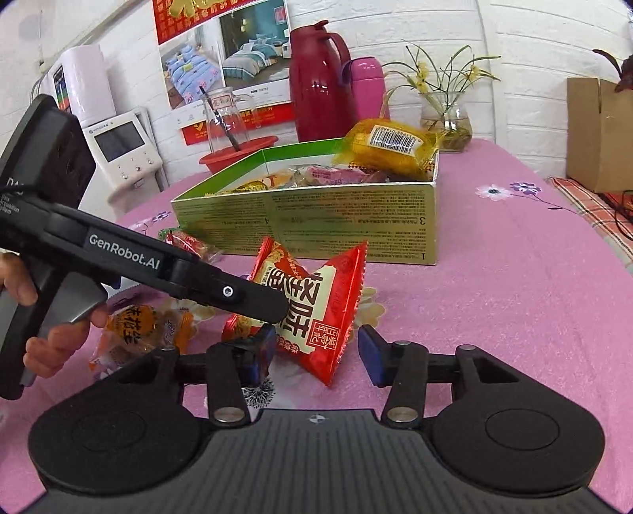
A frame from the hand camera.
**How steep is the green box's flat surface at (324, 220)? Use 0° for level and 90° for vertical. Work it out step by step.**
Normal (right, down, forward): [-0.37, 0.57, -0.73]
Up: [-0.20, -0.83, -0.52]
Result: 89°

